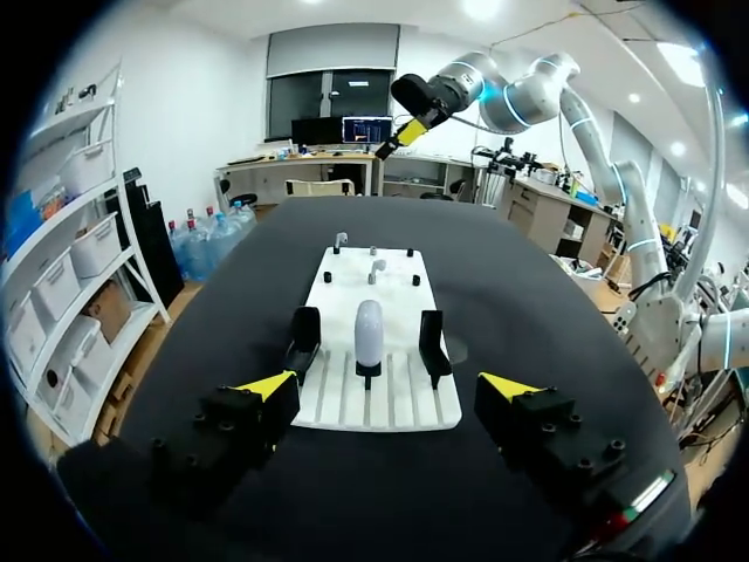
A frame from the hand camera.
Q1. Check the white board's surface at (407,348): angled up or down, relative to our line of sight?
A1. Up

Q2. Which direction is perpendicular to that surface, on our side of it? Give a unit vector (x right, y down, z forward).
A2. [0.04, -0.83, -0.56]

